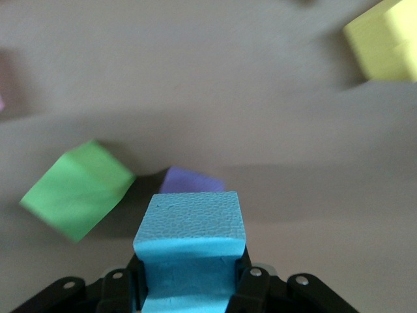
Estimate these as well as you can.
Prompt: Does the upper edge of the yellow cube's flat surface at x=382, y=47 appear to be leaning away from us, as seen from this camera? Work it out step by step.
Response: Normal (right, down, forward): (-0.82, 0.57, 0.00)
Result: no

